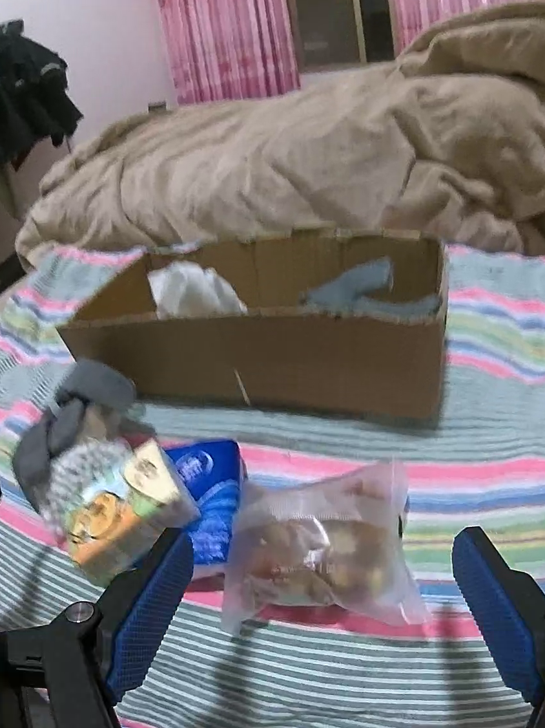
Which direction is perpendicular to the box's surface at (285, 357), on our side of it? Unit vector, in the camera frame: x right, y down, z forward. (-0.31, 0.64, -0.70)
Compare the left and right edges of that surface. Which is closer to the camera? right
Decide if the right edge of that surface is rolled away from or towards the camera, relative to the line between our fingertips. towards
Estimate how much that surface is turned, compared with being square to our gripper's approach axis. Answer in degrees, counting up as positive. -35
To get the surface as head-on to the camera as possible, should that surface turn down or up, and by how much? turn it up by 41 degrees
